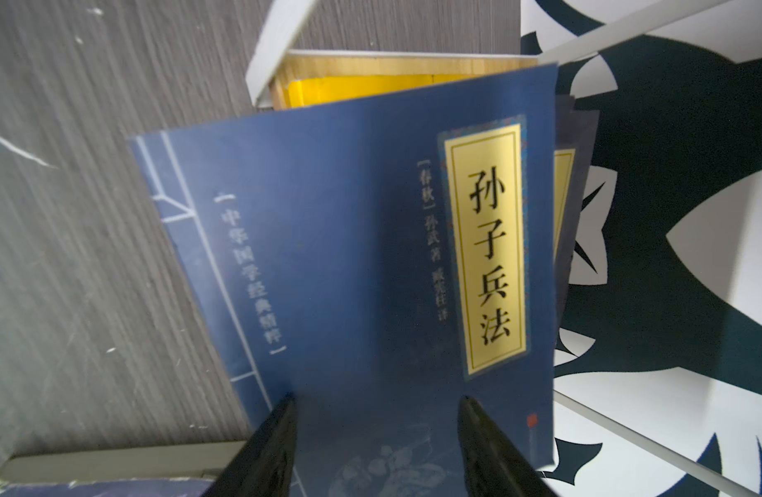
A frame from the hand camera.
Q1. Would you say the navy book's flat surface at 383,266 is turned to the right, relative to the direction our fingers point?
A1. yes

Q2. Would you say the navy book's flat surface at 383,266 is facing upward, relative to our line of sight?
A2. no

